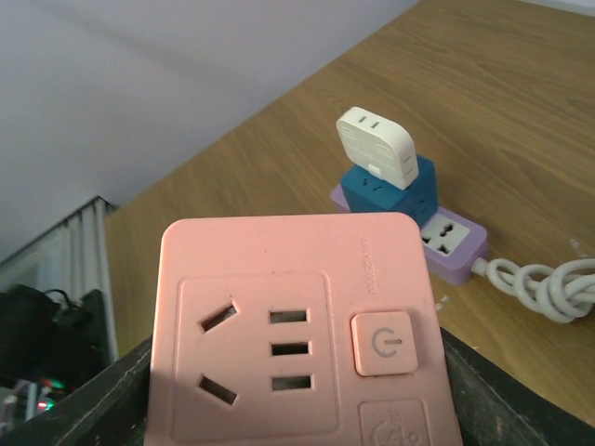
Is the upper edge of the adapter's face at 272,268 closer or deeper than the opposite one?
Deeper

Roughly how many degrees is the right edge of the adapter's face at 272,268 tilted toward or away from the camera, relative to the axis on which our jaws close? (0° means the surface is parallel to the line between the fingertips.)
5° away from the camera

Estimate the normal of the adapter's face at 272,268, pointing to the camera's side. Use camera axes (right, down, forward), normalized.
x=0.07, y=-0.37, z=-0.93

